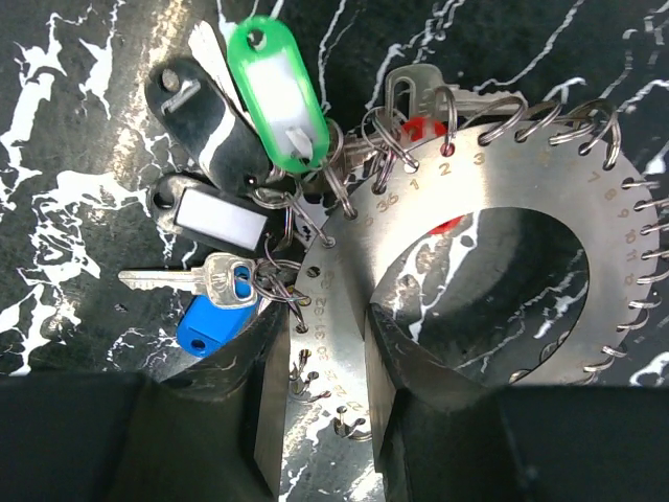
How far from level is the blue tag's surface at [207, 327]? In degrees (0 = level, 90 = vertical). 5 degrees
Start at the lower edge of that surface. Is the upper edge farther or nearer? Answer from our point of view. Nearer
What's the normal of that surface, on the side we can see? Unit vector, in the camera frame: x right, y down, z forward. (0.08, 0.40, -0.91)
